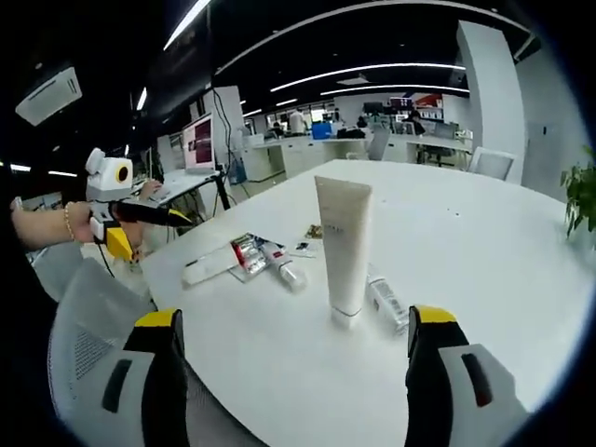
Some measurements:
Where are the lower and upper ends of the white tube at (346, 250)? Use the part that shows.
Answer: (346, 326) and (340, 174)
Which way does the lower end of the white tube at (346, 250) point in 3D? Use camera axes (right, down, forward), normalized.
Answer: [0.15, 0.91, 0.38]
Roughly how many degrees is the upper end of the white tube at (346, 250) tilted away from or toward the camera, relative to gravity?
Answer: away by 5 deg
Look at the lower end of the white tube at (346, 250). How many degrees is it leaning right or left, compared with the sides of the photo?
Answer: right by 2 deg
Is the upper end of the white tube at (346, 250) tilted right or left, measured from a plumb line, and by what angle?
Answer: left by 1 deg
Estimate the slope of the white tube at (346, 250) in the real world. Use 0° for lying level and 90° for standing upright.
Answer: 85 deg
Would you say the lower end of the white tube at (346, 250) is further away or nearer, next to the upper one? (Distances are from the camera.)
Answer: further away
